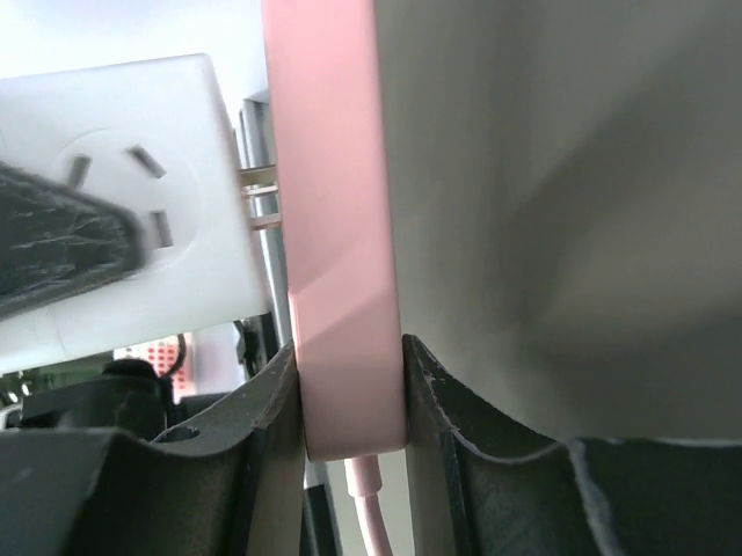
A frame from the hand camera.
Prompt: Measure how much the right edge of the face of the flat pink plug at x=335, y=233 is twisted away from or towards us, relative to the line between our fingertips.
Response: 5 degrees away from us

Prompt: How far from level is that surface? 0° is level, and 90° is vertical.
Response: 68 degrees

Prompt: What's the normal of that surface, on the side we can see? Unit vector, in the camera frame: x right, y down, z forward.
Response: (0.11, 0.05, -0.99)

